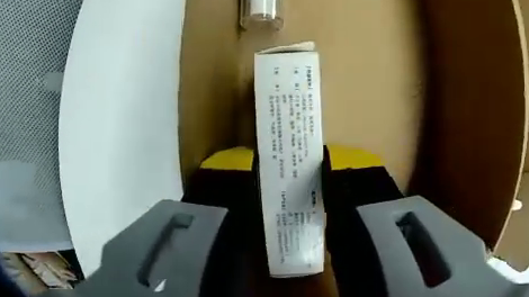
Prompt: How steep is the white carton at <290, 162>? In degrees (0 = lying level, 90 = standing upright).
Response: 4°

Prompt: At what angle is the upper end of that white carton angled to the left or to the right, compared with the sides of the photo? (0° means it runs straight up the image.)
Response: 2° left

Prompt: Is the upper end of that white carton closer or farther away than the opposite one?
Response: closer

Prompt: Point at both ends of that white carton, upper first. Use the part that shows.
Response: <285, 43> and <295, 277>

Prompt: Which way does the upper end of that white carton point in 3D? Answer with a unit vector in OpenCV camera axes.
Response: [-0.03, -0.99, -0.16]

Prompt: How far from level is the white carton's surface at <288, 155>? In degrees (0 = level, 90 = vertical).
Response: 5°

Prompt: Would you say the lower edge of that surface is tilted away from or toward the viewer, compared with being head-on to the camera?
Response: away

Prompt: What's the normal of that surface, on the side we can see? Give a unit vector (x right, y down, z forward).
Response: [-0.05, 0.16, -0.99]

